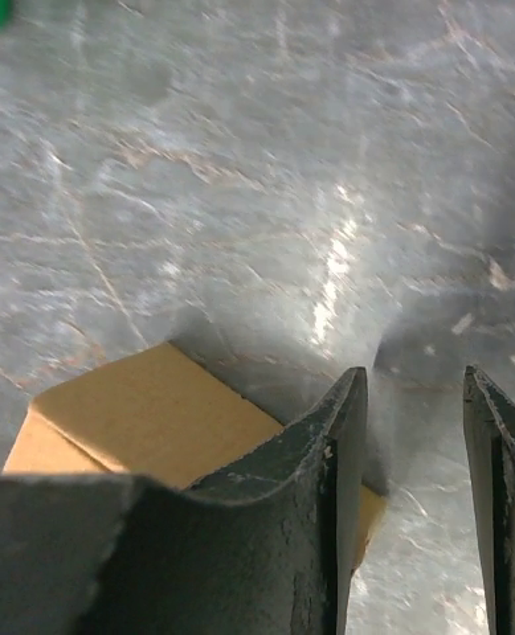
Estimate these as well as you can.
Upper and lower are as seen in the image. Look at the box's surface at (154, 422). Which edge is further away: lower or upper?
the upper edge
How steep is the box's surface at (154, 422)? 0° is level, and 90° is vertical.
88 degrees
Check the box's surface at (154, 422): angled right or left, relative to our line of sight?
right
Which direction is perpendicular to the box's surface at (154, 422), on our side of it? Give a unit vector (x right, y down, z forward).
(0.47, -0.77, -0.43)
